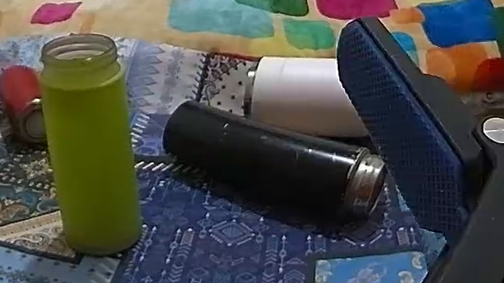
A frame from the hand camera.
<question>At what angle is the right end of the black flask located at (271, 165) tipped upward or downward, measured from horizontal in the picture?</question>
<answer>down by 18°</answer>
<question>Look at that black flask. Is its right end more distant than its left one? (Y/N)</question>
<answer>N</answer>
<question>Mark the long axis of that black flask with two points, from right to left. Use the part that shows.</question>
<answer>(380, 196) and (165, 126)</answer>
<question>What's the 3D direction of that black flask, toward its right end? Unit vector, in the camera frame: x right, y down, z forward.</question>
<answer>(0.86, 0.32, -0.40)</answer>
